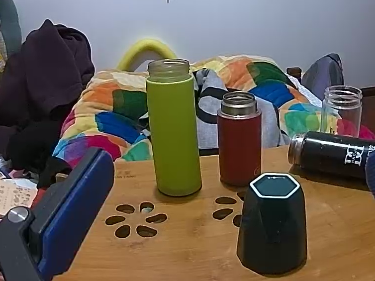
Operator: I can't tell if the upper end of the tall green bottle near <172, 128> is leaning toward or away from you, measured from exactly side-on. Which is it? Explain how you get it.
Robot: Ends: upper <169, 59>; lower <178, 196>
Axis, lower to upper (right, down, forward): x=-0.05, y=-0.91, z=-0.41
Result: Toward.
